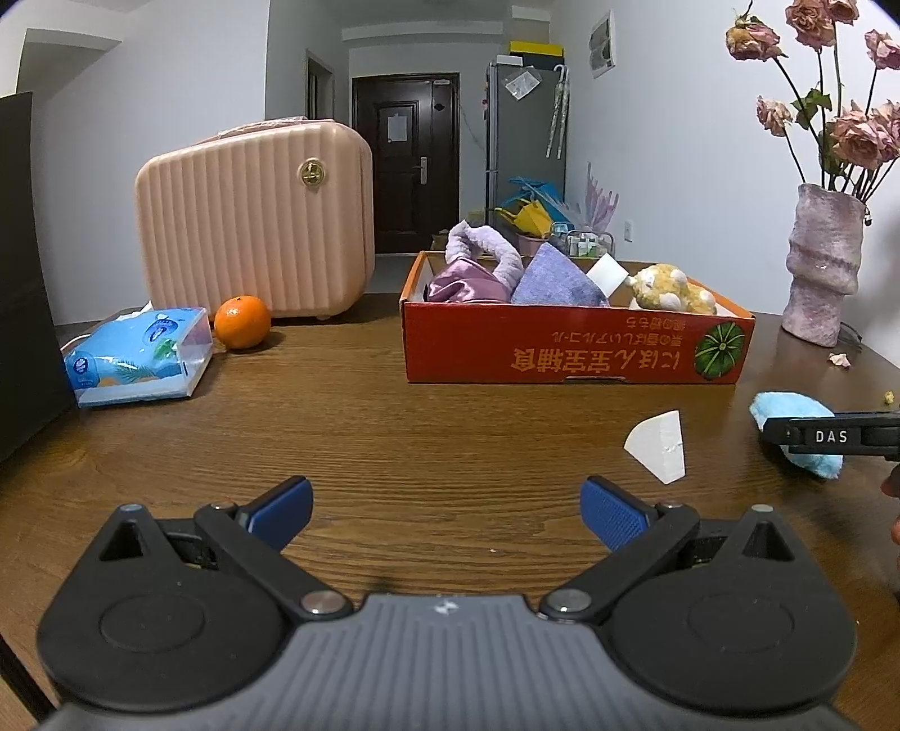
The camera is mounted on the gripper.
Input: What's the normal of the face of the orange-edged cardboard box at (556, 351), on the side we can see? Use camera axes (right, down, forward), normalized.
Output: (-0.01, 0.48, -0.87)
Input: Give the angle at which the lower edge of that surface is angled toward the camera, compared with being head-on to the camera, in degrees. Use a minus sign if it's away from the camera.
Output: -28
